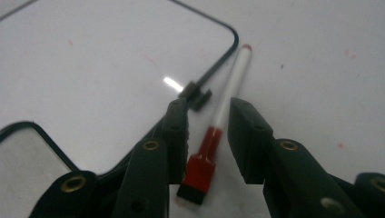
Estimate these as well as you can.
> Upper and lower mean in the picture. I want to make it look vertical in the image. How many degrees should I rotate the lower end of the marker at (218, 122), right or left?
turn it 21° right
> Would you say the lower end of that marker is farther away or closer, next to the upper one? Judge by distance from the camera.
closer
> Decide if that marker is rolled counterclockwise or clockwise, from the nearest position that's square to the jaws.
clockwise
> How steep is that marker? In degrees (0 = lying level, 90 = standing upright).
2°
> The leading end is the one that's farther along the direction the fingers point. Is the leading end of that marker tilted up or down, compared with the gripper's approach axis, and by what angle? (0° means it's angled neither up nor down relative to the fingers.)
44° up
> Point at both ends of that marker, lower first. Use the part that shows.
(188, 200) and (247, 44)
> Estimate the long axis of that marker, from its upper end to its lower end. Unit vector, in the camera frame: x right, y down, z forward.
[-0.38, 0.81, -0.45]
